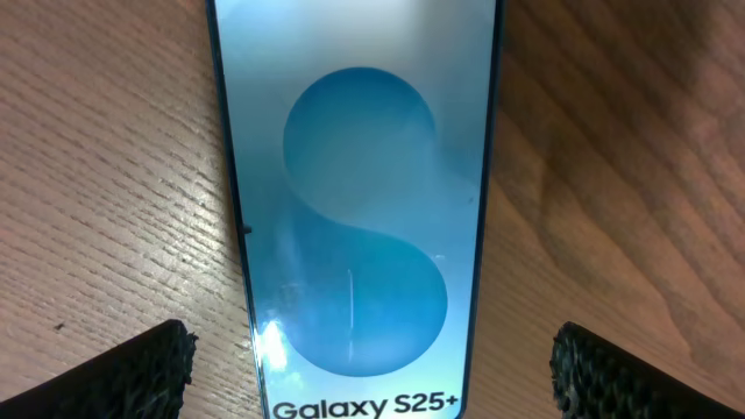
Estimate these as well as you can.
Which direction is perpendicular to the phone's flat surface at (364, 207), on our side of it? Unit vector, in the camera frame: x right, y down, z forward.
[0.09, 0.32, -0.94]
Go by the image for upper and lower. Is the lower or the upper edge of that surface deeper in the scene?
The lower edge
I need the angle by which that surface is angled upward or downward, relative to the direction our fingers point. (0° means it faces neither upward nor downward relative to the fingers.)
8° upward
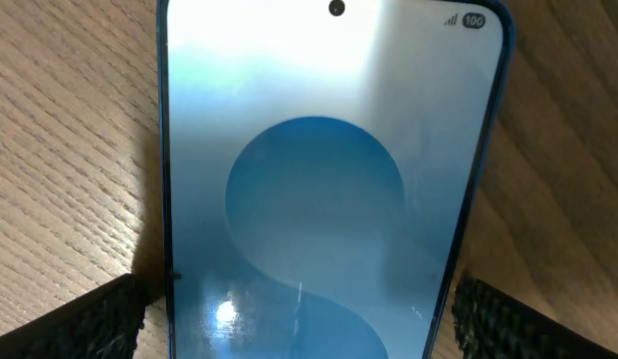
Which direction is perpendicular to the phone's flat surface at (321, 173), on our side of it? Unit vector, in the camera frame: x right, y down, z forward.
[0.01, 0.30, -0.95]
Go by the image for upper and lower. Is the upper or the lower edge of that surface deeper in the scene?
The lower edge
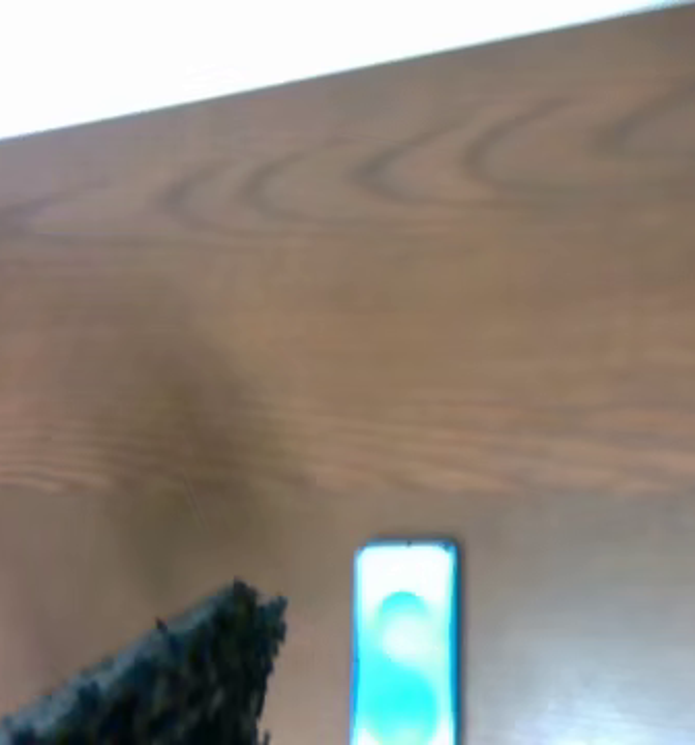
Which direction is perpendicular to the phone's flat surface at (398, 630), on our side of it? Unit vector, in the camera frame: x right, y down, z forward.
[-0.57, -0.20, -0.80]
